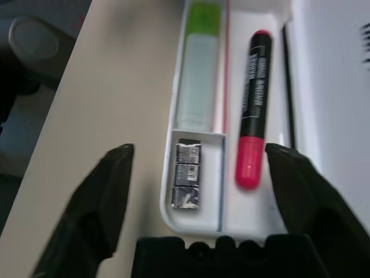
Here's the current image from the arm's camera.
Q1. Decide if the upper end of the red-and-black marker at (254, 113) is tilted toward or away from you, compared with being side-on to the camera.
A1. Away from me

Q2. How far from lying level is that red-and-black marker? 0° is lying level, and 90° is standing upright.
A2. 2°

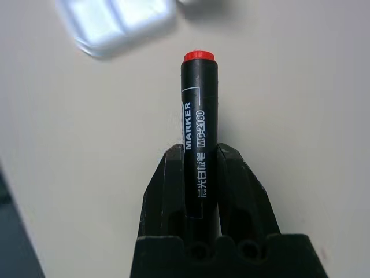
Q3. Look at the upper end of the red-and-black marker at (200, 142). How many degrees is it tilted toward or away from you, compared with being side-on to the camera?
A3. 1° away from me

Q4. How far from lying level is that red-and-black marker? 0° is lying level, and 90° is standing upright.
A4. 4°

